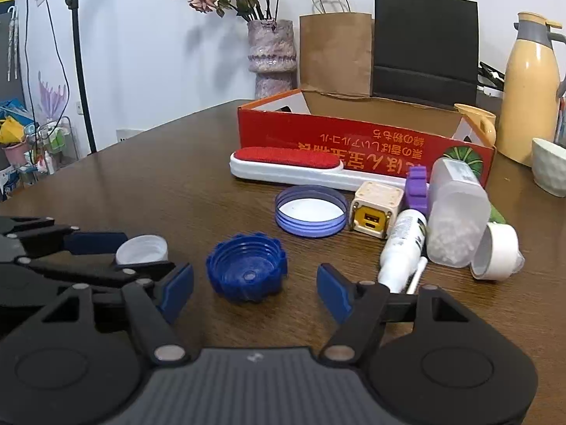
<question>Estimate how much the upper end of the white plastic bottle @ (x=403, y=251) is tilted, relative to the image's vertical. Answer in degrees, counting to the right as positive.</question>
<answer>17</answer>
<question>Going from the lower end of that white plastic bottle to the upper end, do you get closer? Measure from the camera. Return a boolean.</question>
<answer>False</answer>
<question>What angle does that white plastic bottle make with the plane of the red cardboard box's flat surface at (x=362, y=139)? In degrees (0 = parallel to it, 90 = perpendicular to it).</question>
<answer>81 degrees</answer>
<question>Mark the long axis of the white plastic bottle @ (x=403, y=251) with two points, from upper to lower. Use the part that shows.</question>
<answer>(x=414, y=210) and (x=389, y=292)</answer>
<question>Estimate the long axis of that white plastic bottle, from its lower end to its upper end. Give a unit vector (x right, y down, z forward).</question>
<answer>[0.50, -0.56, 0.66]</answer>
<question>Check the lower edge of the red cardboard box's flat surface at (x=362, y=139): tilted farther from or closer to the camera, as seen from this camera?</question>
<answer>Farther</answer>
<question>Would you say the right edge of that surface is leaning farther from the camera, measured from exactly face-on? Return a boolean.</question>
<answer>False</answer>
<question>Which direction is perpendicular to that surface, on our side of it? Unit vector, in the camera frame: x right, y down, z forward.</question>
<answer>[-0.40, 0.50, -0.77]</answer>
